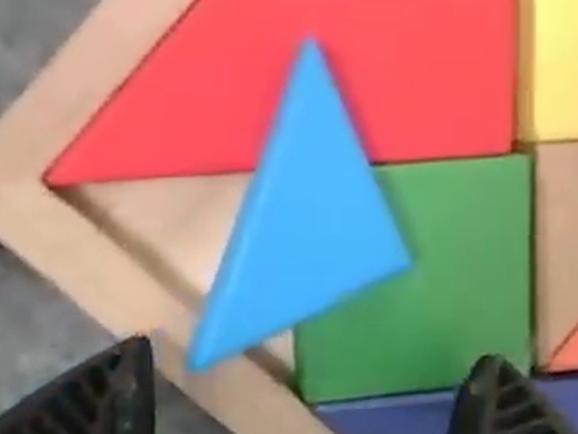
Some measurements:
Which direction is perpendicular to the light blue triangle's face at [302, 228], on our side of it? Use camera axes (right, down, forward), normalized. (0.21, 0.10, -0.97)
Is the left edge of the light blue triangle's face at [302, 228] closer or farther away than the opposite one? Closer.
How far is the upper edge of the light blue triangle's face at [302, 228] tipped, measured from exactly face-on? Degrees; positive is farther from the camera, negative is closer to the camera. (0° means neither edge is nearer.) -7
